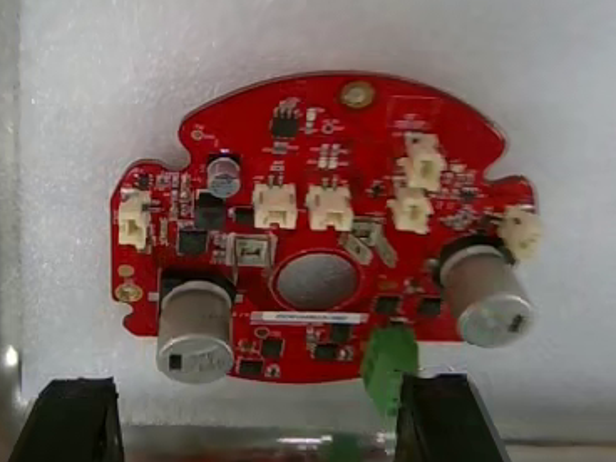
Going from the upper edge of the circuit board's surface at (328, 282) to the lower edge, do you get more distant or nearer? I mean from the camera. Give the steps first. Normal (right, down, forward): (0.12, 0.68, -0.73)
Result: more distant
